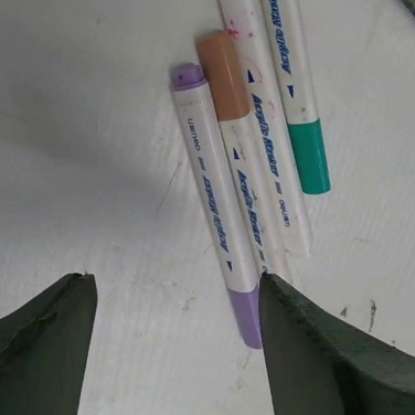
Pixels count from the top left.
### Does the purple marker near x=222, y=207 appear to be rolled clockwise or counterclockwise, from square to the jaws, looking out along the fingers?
CCW

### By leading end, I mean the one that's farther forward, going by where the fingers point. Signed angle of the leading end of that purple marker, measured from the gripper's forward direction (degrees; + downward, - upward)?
-62

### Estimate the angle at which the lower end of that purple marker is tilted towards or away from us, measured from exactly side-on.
23° away

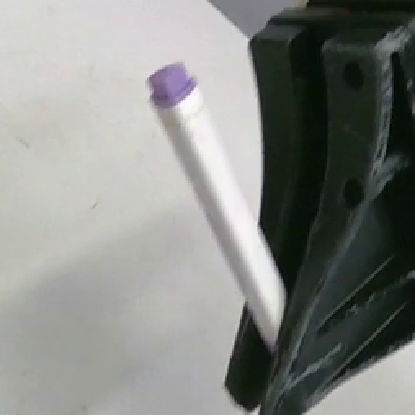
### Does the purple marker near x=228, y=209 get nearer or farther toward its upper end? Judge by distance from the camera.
nearer

